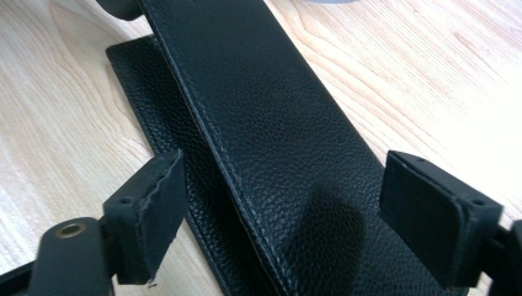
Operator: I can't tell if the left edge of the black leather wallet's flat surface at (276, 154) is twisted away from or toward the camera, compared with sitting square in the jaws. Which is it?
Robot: toward
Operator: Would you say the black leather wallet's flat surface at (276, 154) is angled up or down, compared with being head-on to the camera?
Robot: up
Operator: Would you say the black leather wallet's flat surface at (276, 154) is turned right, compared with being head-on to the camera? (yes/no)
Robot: yes
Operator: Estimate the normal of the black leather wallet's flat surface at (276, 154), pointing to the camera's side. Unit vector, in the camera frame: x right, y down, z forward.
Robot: [0.30, -0.42, -0.86]
